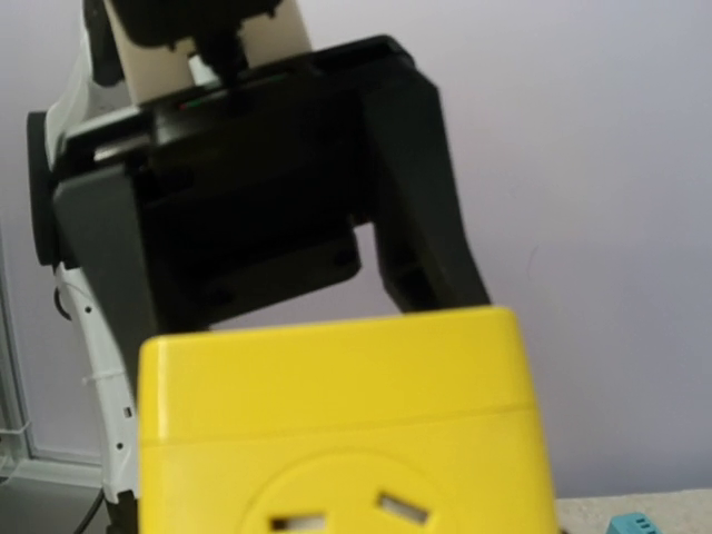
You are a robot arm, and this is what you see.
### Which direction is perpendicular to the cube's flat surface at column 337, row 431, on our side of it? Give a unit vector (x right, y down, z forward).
x=0.04, y=-0.42, z=-0.91

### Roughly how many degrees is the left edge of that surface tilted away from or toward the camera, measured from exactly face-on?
0°

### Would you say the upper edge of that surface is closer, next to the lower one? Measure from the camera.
nope

